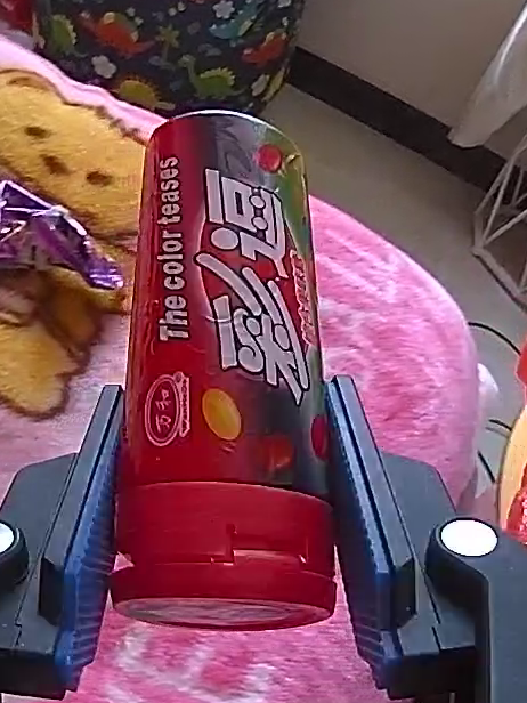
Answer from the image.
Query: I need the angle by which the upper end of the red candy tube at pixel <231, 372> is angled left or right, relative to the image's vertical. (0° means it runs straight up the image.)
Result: 0 degrees
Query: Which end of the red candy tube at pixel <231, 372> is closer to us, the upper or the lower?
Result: lower
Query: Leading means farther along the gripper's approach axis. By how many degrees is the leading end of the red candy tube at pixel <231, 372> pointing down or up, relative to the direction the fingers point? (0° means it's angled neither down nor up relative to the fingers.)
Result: up by 39 degrees
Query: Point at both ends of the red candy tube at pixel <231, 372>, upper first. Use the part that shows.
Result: <229, 110> and <232, 631>
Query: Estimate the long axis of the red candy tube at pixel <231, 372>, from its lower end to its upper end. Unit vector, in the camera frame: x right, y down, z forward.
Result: x=-0.03, y=-0.89, z=0.45
